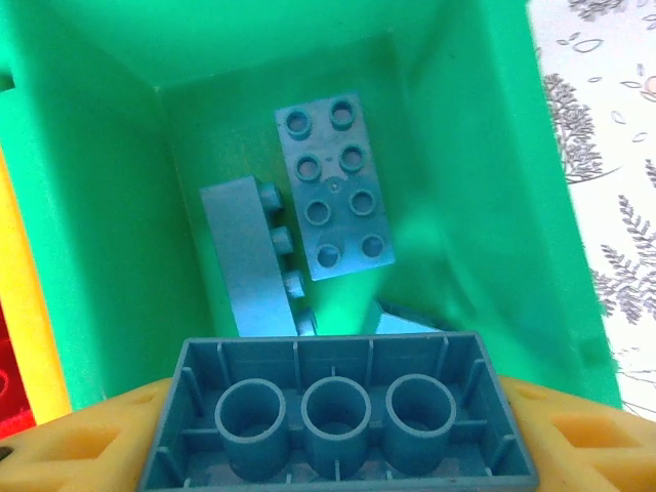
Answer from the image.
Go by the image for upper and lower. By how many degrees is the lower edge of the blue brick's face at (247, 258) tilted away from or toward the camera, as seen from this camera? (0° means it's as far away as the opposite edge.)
2° away.

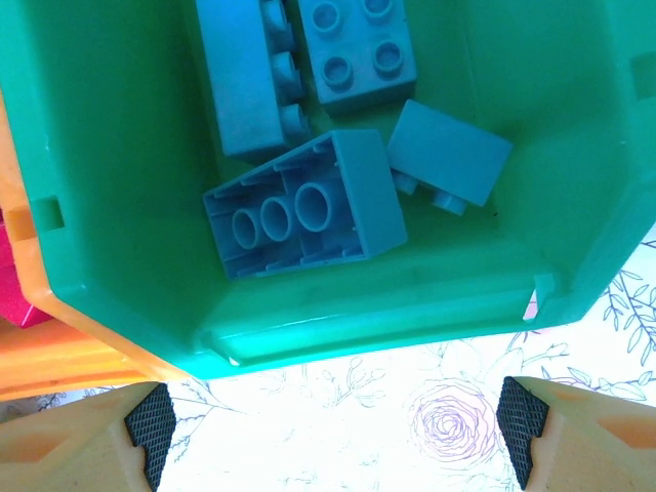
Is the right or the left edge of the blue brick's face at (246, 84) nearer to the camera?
Right.

